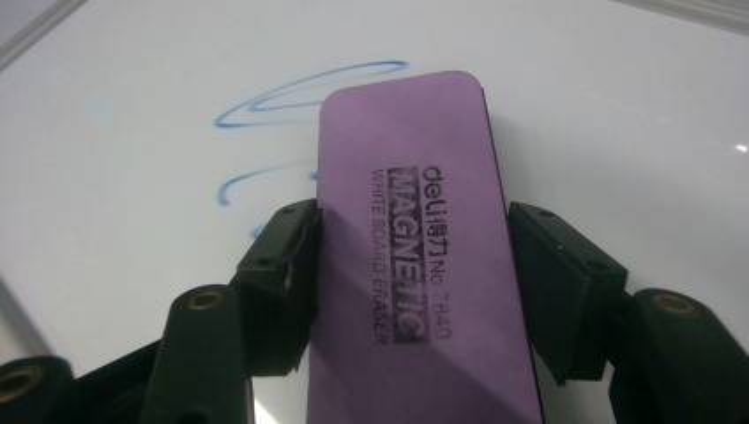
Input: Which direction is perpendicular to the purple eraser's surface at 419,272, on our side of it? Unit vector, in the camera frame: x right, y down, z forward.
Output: [-0.17, -0.34, -0.92]
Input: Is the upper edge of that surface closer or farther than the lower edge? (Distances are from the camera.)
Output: farther
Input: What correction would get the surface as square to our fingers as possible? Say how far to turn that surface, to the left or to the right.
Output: turn it right by 13 degrees
